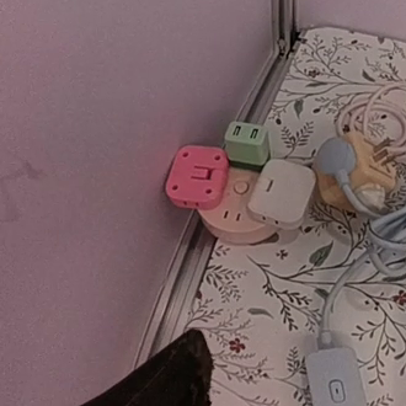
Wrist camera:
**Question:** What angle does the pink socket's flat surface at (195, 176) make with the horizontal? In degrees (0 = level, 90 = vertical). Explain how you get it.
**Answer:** Normal (right, down, forward): [-0.16, -0.47, -0.87]
Up: [-0.22, -0.50, -0.84]
Result: 4 degrees

